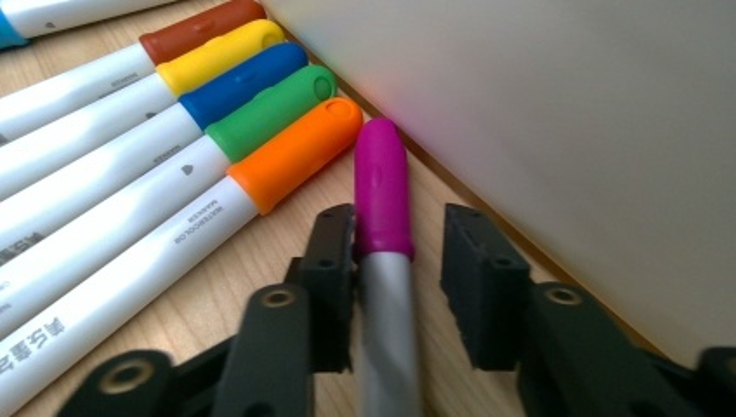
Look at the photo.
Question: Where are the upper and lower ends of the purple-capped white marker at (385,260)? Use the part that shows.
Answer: (380,118) and (390,416)

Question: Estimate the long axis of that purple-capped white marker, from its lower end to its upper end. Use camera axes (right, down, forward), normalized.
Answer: [-0.01, -0.88, 0.47]

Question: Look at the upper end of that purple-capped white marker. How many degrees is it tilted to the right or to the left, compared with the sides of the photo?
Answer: 2° left.

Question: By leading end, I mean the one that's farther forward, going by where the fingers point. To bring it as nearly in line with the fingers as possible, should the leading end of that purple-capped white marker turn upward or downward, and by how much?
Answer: Turn it 44° down.

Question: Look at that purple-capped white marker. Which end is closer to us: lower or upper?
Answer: Lower.

